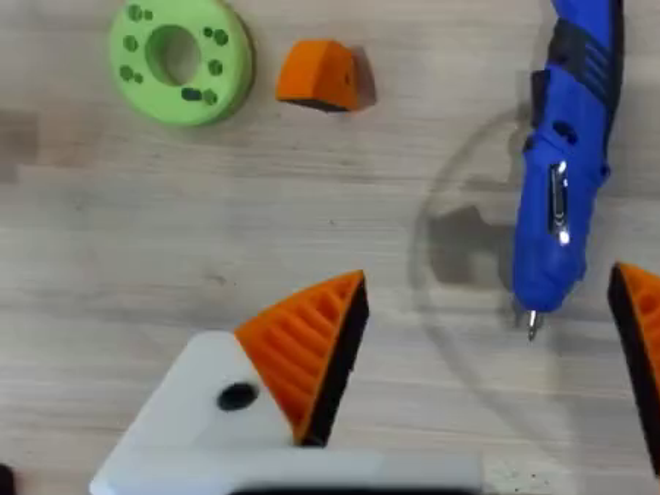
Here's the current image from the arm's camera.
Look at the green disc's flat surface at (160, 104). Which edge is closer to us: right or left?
the right edge
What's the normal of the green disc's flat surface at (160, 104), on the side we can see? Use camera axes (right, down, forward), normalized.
x=-0.32, y=0.17, z=-0.93
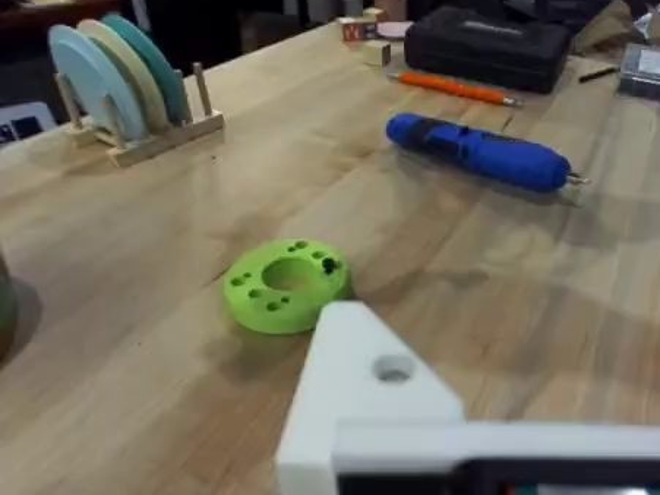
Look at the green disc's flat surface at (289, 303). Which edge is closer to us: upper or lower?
the lower edge
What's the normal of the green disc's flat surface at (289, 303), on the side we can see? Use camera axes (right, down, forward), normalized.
x=-0.06, y=-0.79, z=-0.61
